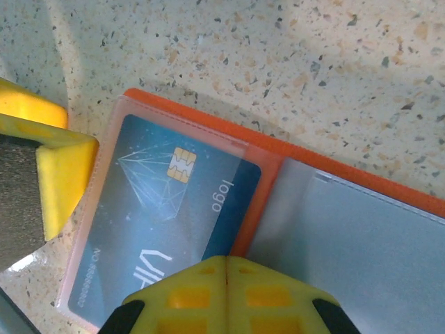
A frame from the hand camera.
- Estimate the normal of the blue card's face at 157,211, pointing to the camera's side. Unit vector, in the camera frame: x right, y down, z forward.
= x=-0.28, y=0.06, z=-0.96
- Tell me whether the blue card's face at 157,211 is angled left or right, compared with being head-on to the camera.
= left
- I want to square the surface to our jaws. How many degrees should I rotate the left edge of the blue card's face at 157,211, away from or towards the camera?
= turn it towards the camera by 15°
